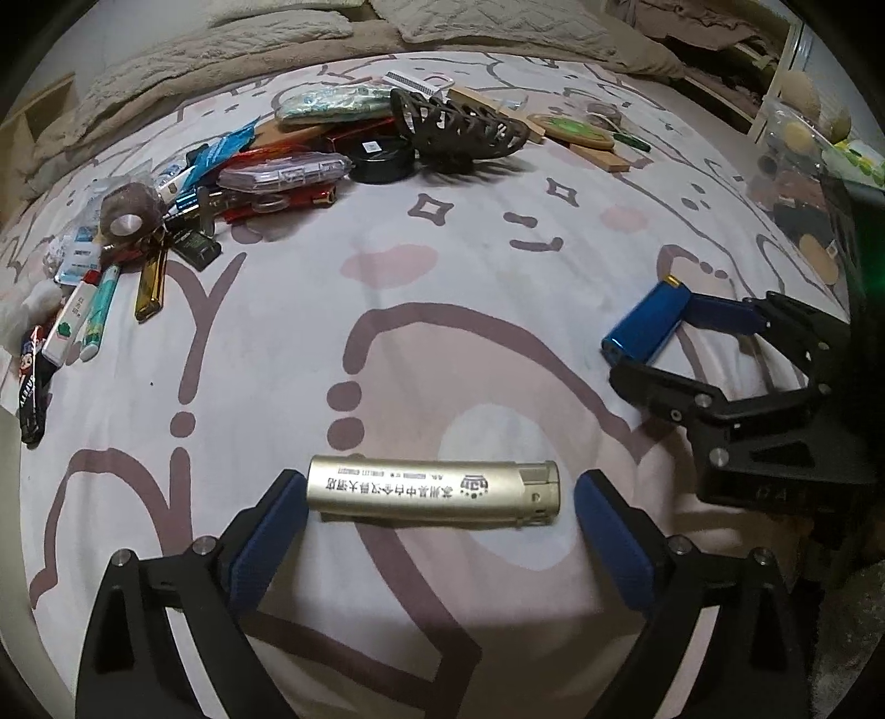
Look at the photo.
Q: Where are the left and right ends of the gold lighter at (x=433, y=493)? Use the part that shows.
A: (x=307, y=481) and (x=559, y=494)
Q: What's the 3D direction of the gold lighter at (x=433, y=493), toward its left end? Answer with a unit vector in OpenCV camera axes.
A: (-1.00, -0.05, 0.00)
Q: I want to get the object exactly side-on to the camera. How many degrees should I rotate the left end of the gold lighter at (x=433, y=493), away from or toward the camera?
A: 0°
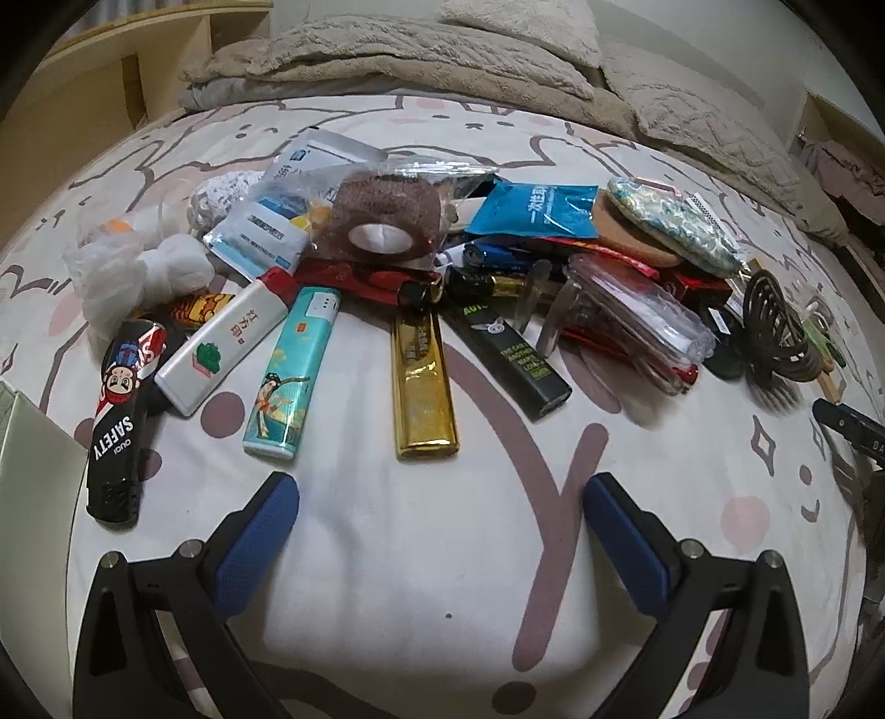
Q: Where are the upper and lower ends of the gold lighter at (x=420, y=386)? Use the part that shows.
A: (x=413, y=313) and (x=428, y=459)
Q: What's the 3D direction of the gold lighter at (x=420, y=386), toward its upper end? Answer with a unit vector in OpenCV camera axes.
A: (-0.12, -0.78, 0.61)
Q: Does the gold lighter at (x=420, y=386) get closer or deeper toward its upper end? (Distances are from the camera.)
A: deeper
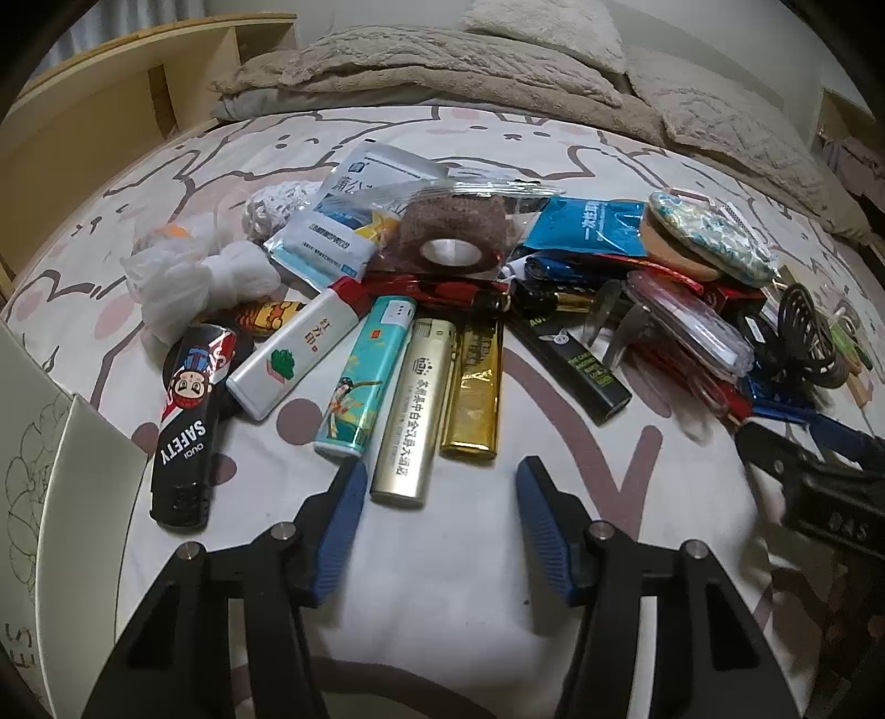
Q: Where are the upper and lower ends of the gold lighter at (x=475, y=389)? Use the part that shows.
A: (x=483, y=319) and (x=466, y=459)
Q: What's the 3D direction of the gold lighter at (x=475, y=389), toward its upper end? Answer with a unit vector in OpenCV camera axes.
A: (0.16, -0.76, 0.63)
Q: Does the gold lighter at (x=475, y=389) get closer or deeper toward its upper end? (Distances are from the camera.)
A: deeper
